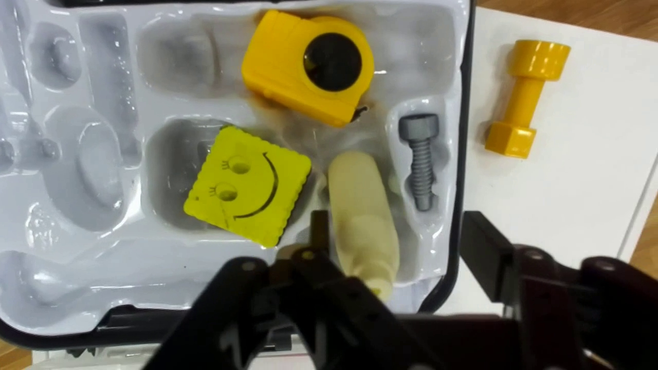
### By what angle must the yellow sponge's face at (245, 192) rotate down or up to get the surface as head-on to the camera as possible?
turn it 3 deg down

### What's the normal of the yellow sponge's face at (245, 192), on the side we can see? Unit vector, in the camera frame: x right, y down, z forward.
(0.08, -0.07, -0.99)

